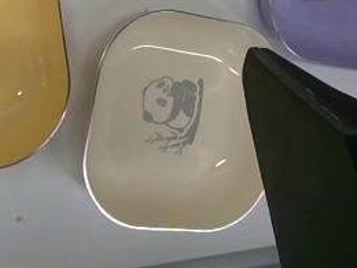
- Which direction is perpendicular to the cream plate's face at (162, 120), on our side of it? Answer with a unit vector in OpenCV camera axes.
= x=0.45, y=0.23, z=-0.86
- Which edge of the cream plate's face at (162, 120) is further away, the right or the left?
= Right.
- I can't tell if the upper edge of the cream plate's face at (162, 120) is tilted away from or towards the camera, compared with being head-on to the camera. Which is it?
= Towards.
